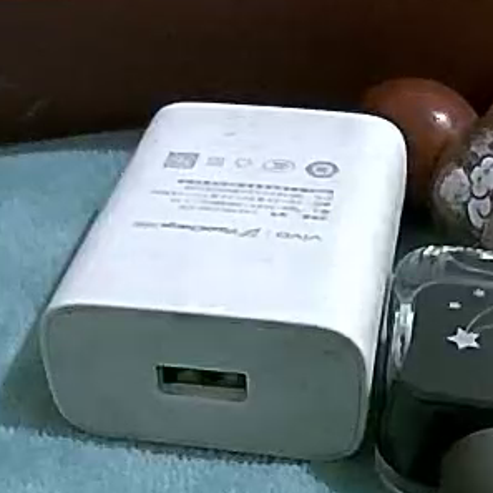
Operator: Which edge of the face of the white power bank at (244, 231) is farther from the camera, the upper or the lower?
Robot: Upper
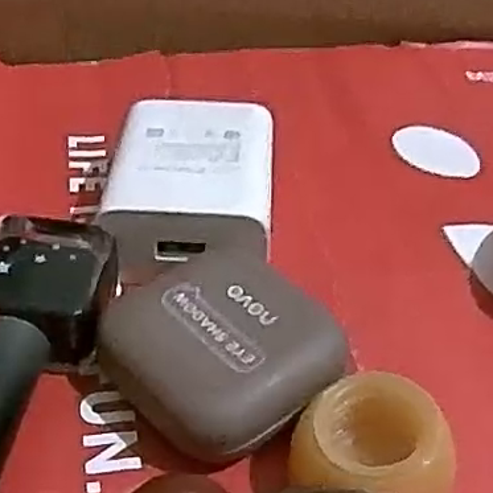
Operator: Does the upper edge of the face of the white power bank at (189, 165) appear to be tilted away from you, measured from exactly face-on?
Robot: Yes
